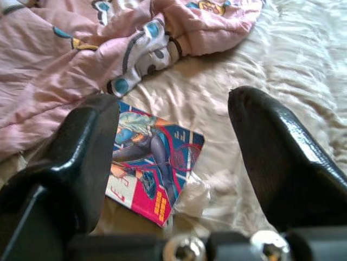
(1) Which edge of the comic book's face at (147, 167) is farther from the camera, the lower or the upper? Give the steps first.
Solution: Normal (right, down, forward): x=0.02, y=-0.51, z=-0.86
Result: upper
